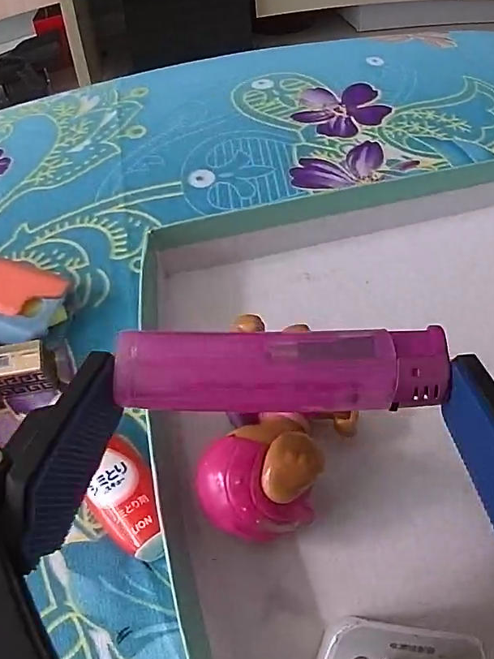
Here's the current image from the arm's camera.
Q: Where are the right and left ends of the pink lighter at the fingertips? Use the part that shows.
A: (449, 363) and (114, 372)
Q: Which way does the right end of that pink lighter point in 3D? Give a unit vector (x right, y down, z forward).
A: (1.00, -0.01, 0.01)
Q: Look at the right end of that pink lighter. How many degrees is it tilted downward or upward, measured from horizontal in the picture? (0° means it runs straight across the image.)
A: upward by 2 degrees
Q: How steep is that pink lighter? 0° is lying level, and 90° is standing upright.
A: 5 degrees
